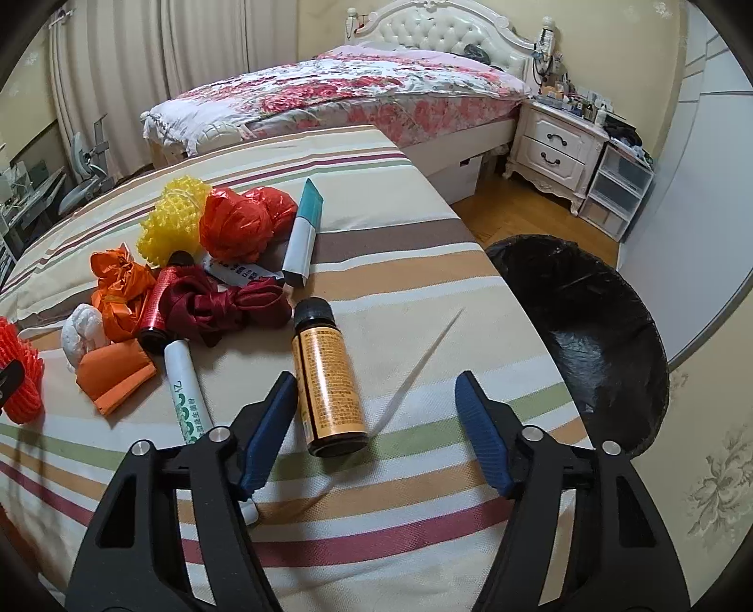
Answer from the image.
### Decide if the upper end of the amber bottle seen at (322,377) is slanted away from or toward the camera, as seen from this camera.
away from the camera

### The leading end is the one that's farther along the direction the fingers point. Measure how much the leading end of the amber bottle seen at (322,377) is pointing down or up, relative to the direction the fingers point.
31° up

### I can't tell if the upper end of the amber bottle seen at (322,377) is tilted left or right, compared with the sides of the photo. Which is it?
left

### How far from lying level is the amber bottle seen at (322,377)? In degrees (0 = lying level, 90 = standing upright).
6°

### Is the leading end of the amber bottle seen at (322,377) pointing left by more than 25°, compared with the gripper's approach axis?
no

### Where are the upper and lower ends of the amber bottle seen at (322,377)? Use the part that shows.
(311,296) and (337,456)

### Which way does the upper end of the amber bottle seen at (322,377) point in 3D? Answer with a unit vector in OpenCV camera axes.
(-0.24, -0.71, 0.67)

